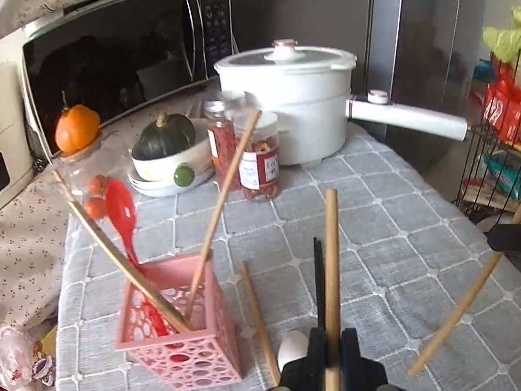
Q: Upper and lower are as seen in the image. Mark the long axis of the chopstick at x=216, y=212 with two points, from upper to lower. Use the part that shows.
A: x=258, y=110 and x=187, y=319
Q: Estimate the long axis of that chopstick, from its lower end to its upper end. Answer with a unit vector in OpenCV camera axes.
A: [0.36, -0.92, -0.14]
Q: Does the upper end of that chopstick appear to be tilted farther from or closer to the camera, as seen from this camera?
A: Closer.
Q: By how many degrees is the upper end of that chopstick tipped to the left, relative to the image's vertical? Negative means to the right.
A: -19
